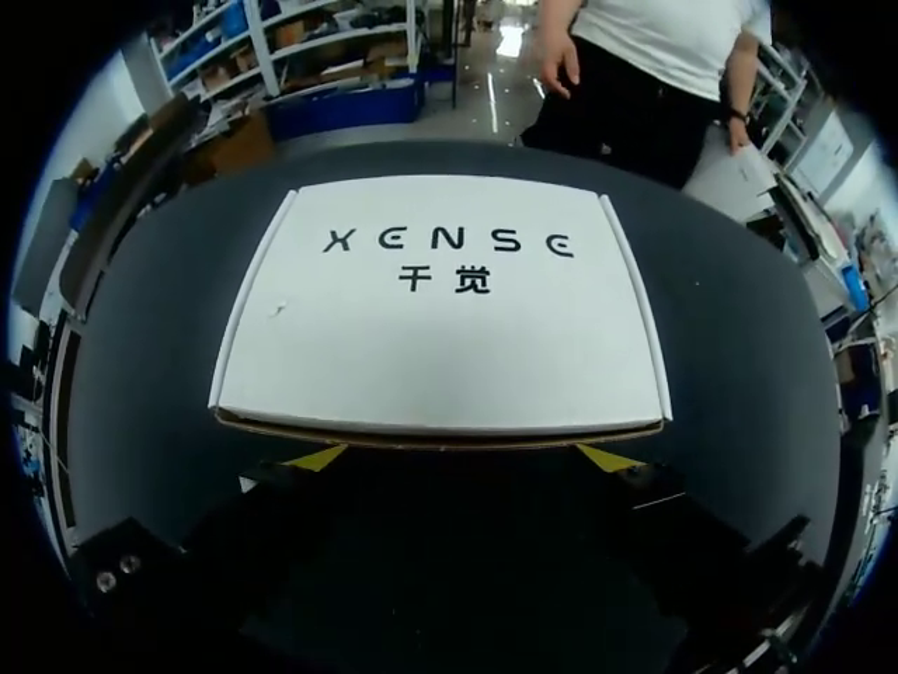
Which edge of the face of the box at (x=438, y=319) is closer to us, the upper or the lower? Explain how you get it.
Normal (right, down, forward): x=-0.01, y=-0.47, z=-0.88
Result: the lower edge

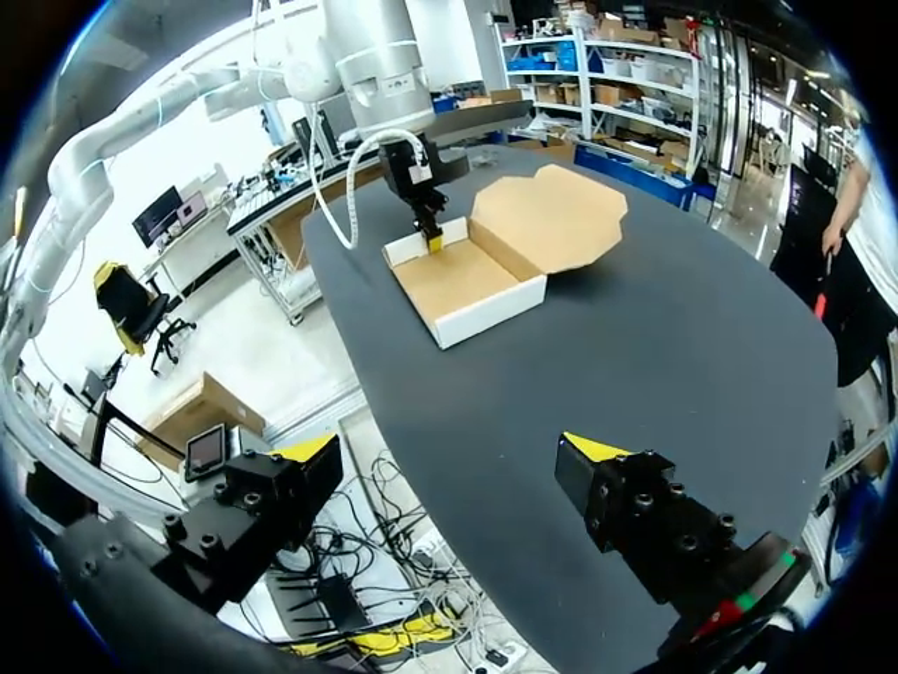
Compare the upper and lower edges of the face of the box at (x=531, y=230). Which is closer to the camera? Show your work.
Normal (right, down, forward): x=-0.45, y=-0.46, z=-0.76
Result: the lower edge

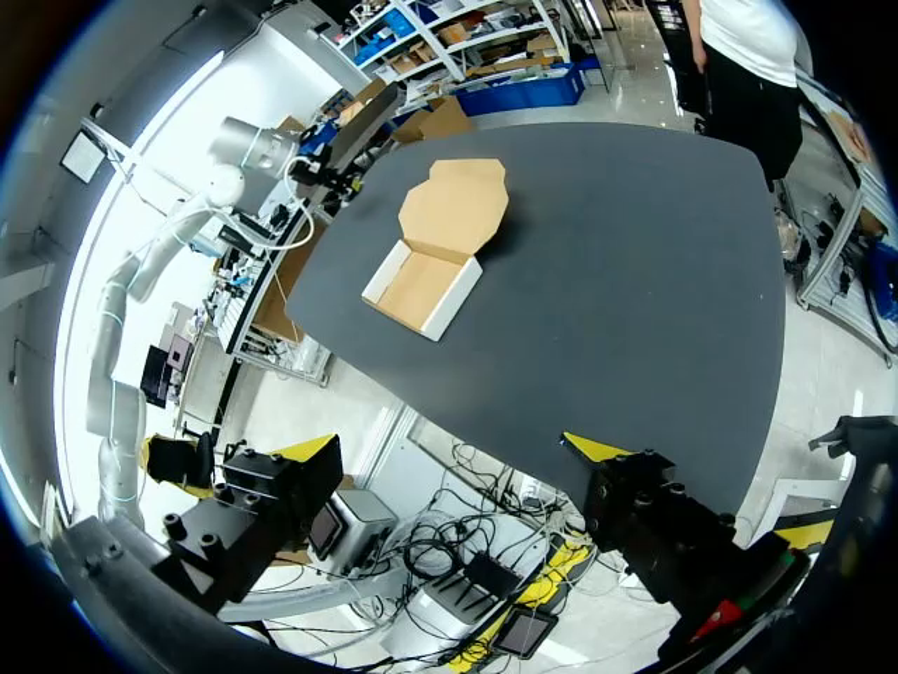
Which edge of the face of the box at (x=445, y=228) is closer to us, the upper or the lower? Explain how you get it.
Normal (right, down, forward): x=-0.64, y=-0.09, z=-0.76
Result: the lower edge

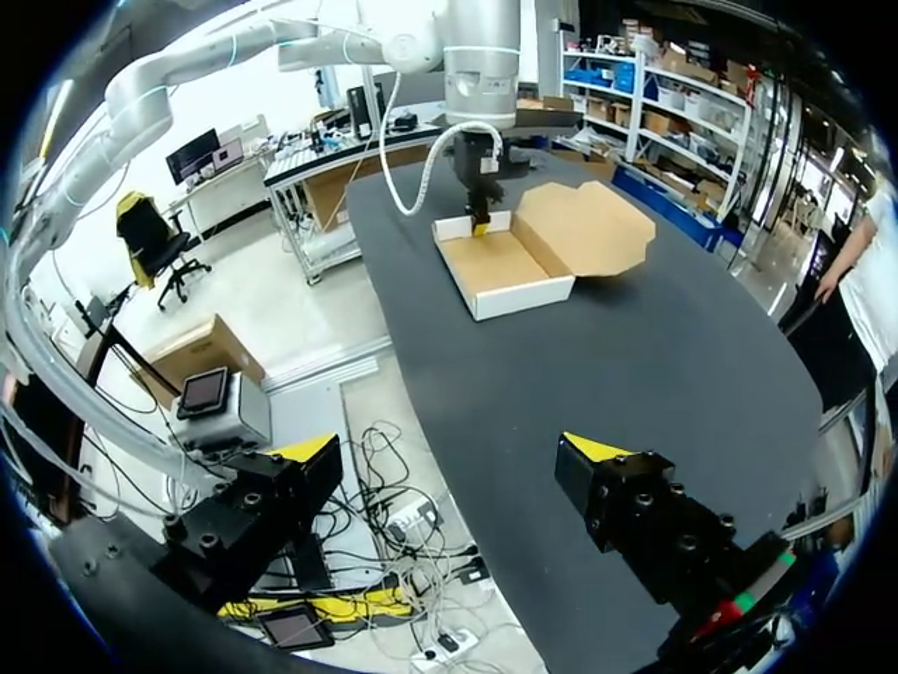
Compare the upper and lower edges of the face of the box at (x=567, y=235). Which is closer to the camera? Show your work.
Normal (right, down, forward): x=-0.35, y=-0.52, z=-0.78
Result: the lower edge

